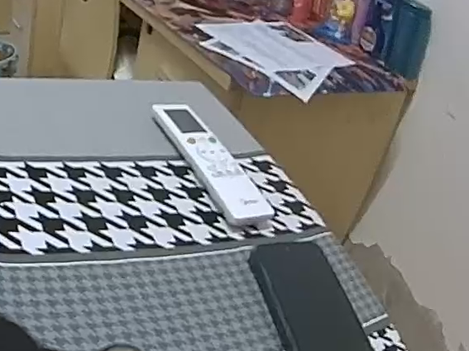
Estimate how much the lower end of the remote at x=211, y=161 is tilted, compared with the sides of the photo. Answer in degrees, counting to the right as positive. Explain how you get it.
Ends: lower x=259, y=226; upper x=160, y=99
Result: 38
